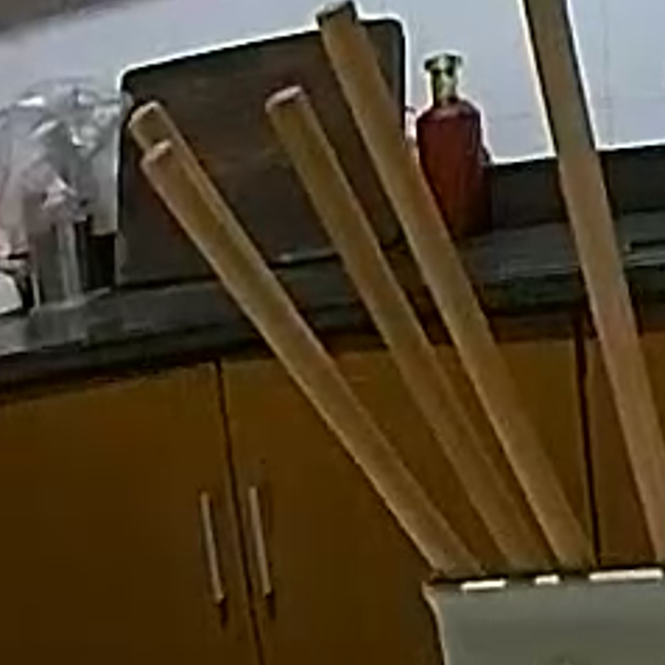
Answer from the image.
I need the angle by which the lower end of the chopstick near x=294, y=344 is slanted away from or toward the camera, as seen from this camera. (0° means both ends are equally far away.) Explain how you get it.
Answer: Ends: lower x=462, y=576; upper x=134, y=109
Axis, upper to lower (right, down, forward): (0.57, 0.78, 0.25)
Result: 15° away
